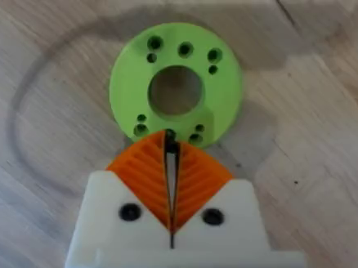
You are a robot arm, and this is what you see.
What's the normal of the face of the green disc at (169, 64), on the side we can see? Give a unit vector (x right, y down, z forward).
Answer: (0.06, 0.29, -0.95)
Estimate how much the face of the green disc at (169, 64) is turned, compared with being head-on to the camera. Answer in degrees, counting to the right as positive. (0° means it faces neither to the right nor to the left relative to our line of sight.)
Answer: 2
